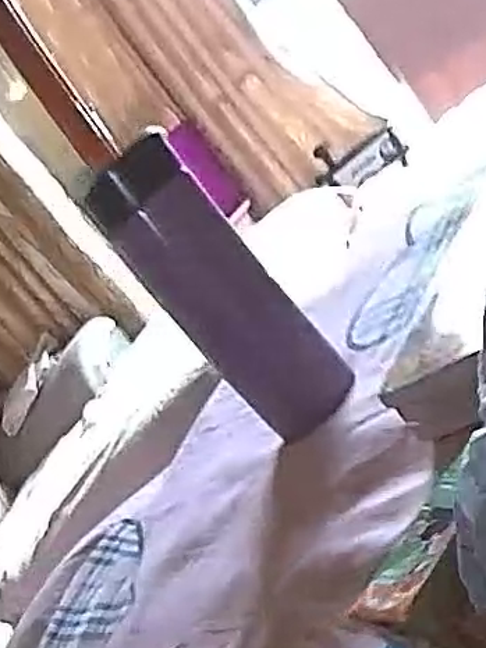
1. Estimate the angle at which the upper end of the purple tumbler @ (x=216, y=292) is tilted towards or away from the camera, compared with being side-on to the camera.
towards the camera by 3 deg
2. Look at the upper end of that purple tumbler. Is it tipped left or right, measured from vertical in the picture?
left
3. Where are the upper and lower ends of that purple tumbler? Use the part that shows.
(x=113, y=159) and (x=327, y=419)
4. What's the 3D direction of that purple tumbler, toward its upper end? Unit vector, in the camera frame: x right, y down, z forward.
x=-0.67, y=-0.73, z=-0.10
